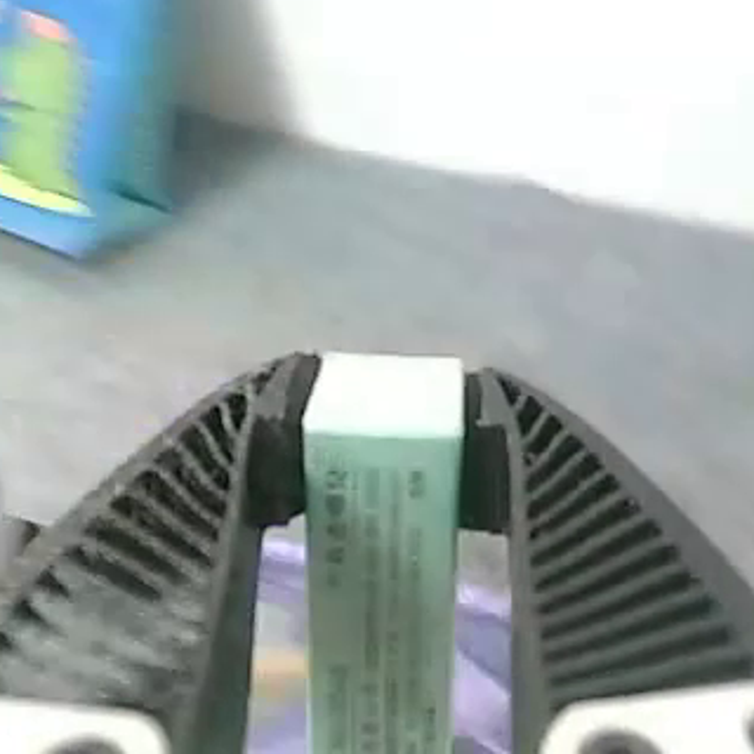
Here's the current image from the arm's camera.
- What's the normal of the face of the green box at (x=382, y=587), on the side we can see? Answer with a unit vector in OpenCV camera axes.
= (-0.15, 0.47, -0.87)
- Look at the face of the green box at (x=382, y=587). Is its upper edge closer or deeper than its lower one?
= closer
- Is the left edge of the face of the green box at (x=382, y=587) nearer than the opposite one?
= no
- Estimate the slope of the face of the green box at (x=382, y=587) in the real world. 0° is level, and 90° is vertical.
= 73 degrees
